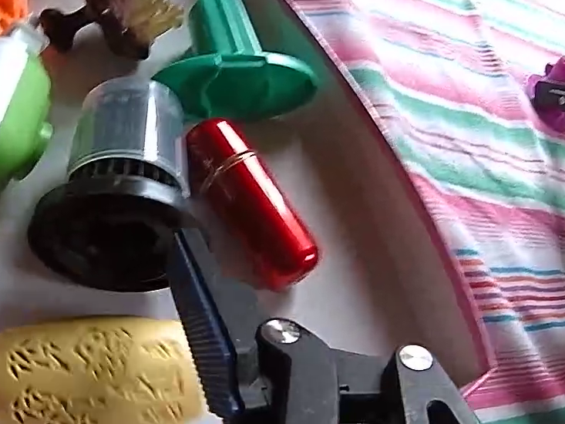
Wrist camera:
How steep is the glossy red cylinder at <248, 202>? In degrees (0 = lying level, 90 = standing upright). 2°
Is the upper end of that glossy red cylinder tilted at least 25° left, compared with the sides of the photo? yes
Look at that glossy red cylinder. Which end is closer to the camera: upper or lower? the lower end
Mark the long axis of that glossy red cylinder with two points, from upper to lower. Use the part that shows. <196, 125> and <298, 281>
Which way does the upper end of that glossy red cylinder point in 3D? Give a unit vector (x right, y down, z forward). x=-0.56, y=-0.80, z=0.20
